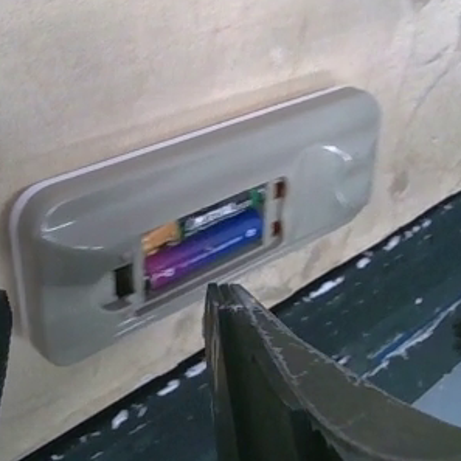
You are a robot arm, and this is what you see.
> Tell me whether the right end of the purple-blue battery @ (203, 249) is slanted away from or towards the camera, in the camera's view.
away from the camera
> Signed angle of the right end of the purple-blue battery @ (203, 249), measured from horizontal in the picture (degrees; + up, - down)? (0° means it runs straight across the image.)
25
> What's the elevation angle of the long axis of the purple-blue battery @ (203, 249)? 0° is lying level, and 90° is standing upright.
1°
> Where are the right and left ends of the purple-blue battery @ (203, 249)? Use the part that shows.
(262, 221) and (144, 276)
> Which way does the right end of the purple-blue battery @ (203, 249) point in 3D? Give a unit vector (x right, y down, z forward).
(0.72, -0.34, 0.60)
